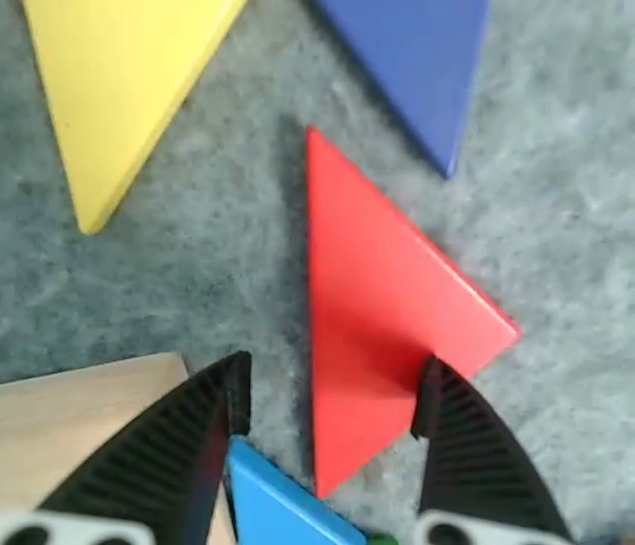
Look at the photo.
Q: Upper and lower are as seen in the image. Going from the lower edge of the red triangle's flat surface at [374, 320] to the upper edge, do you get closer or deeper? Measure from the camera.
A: closer
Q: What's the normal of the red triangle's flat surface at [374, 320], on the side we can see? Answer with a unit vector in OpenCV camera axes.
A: (-0.02, 0.30, -0.95)
